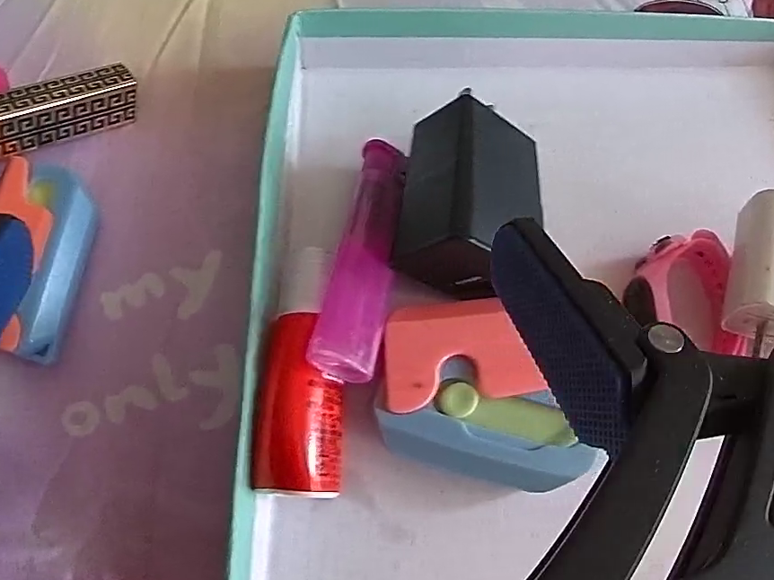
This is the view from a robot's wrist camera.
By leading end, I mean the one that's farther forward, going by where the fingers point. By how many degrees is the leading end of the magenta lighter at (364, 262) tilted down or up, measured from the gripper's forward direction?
Up by 25°
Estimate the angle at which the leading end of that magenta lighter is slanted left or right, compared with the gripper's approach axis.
Right by 18°
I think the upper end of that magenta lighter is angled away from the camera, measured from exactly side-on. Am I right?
Yes
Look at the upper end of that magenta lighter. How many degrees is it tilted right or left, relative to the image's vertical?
Right by 12°
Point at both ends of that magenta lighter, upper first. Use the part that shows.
(386, 141) and (337, 381)
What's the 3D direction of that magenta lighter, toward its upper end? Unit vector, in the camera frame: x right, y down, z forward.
(0.14, -0.87, 0.47)
